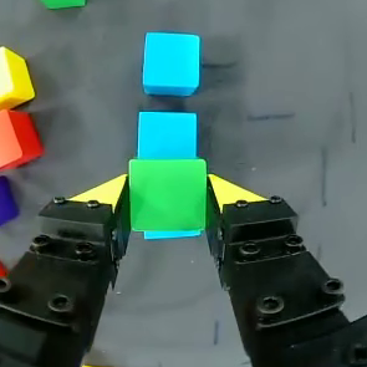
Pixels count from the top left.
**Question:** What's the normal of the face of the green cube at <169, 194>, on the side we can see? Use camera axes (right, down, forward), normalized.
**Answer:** [0.09, 0.10, -0.99]

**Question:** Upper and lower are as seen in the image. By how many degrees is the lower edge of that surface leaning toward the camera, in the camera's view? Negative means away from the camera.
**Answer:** -8

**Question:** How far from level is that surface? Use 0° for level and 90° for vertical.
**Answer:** 5 degrees.

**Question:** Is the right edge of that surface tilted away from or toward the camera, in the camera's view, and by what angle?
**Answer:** Away by 2 degrees.

